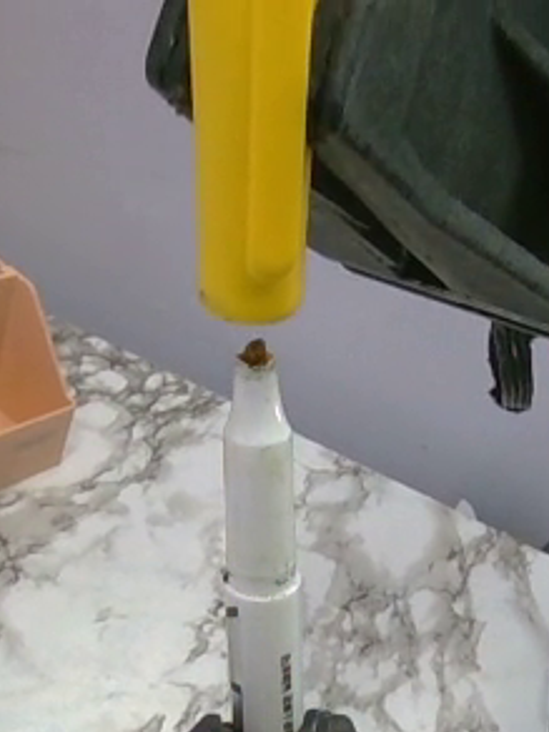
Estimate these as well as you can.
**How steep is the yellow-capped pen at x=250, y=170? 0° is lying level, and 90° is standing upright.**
67 degrees

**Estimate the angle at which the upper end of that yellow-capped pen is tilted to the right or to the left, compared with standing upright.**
To the left by 22 degrees

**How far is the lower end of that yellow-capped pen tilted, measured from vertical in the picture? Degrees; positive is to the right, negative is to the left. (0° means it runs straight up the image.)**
2

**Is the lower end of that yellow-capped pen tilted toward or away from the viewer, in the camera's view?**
Away from the viewer

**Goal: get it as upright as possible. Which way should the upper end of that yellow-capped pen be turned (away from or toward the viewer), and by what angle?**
Turn it toward the viewer by 5 degrees

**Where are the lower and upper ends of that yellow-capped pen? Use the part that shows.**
x=257, y=321 and x=243, y=0

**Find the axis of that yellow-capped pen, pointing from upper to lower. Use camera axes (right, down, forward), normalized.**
x=0.03, y=0.92, z=0.39

